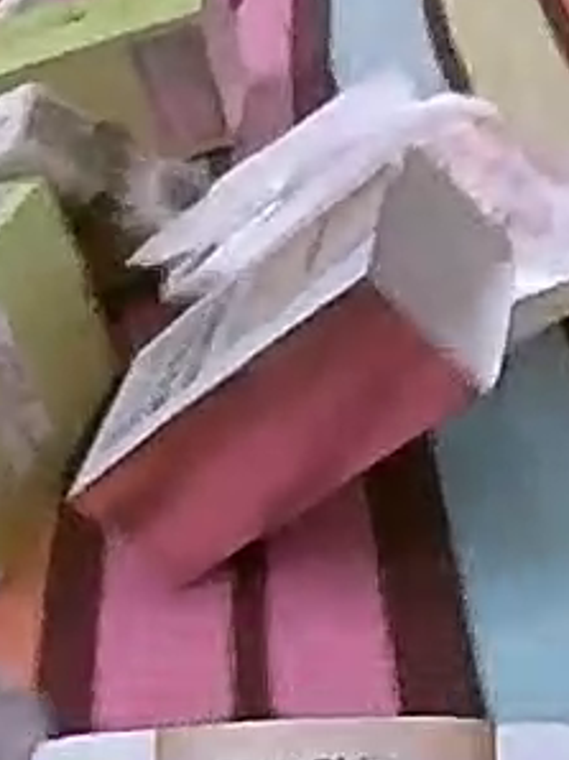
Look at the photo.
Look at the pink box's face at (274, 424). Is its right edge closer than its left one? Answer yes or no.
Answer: Yes.
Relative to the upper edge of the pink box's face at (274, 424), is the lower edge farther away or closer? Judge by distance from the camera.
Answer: Farther away.
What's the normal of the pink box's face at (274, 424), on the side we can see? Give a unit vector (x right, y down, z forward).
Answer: (-0.23, 0.57, -0.79)
